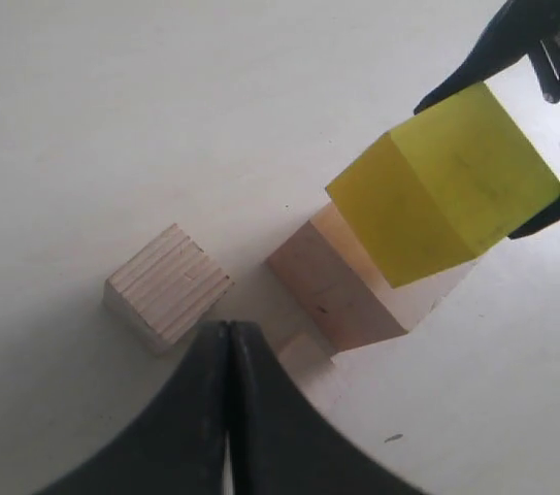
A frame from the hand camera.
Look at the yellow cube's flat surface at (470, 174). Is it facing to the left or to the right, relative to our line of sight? right
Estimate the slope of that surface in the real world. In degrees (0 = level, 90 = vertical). 20°
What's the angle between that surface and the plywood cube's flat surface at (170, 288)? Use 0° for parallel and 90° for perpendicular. 19°
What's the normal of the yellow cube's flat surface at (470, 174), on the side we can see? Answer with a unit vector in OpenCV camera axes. x=0.07, y=-0.13, z=-0.99
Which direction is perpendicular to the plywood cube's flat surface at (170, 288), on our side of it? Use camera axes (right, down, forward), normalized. x=0.33, y=-0.32, z=-0.89
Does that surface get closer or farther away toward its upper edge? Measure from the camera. farther away
